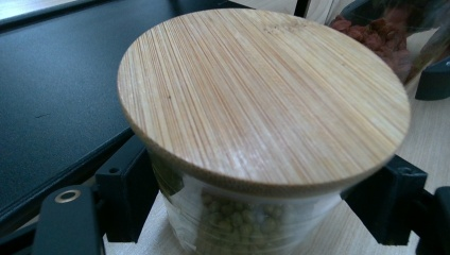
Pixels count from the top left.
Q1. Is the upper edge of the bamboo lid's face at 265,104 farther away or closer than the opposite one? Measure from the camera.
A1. farther away

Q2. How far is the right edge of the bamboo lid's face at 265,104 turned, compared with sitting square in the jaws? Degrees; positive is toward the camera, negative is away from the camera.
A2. -2

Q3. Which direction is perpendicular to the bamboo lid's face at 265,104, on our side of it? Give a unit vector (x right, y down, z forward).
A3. (0.04, -0.67, -0.75)

